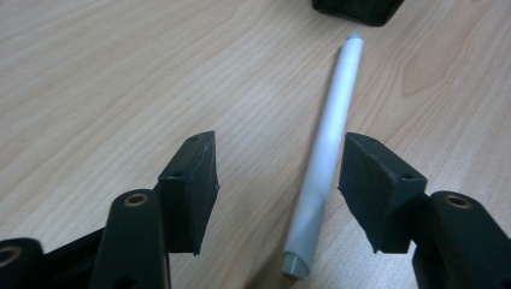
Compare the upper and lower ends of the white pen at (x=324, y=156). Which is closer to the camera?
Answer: lower
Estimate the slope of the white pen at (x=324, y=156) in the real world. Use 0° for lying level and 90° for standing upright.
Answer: 0°
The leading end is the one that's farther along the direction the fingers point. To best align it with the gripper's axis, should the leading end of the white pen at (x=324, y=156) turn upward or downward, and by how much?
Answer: turn it down by 44°
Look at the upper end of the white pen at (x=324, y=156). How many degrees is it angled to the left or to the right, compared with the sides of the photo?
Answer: right by 14°
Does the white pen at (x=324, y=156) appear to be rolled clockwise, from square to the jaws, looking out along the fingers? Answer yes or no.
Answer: yes
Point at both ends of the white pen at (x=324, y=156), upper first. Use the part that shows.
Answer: (x=355, y=35) and (x=294, y=276)
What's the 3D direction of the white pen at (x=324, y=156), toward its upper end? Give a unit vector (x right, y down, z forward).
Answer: x=0.33, y=-0.83, z=0.45
